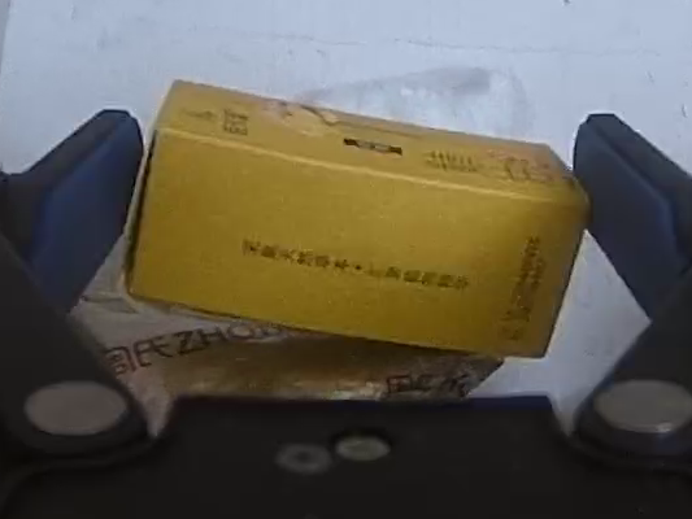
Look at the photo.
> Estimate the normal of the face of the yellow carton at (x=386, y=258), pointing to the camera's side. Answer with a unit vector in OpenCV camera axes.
[0.00, 0.37, -0.93]
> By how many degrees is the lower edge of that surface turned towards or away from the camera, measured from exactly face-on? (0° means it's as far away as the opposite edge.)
22° away.
